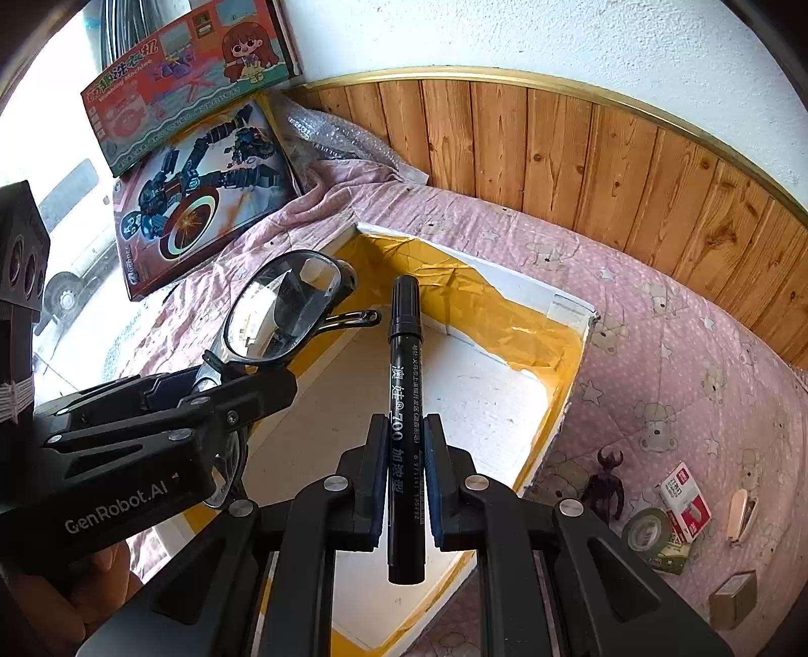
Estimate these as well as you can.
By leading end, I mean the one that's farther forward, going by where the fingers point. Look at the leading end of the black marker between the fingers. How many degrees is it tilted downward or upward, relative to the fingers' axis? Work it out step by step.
Ends: upper <403, 275>; lower <408, 585>
Axis, lower to upper (right, down, forward): x=-0.01, y=-0.85, z=0.52
Fingers: x=0.00, y=-0.21, z=0.98
Result: upward by 46°
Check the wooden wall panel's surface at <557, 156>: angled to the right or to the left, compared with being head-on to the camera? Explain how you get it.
Normal (right, down, forward): x=-0.61, y=0.67, z=-0.42
Result: to the left
